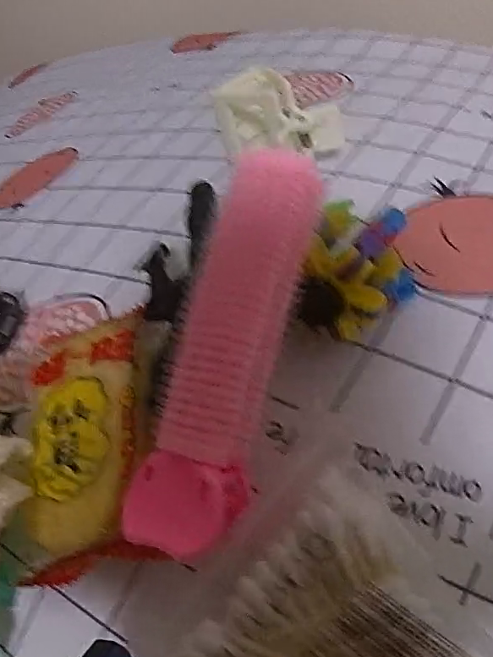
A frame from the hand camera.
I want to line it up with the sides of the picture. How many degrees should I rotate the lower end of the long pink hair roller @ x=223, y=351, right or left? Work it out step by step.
Ends: lower x=172, y=559; upper x=292, y=150
Result: Turn it right by 16°
